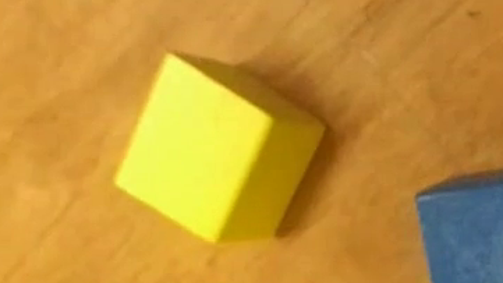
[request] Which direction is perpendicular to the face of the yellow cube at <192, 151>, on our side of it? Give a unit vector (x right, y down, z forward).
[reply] [-0.38, 0.04, -0.92]
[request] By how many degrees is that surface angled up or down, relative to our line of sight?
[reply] 3 degrees down
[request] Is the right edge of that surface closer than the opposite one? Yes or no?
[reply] yes
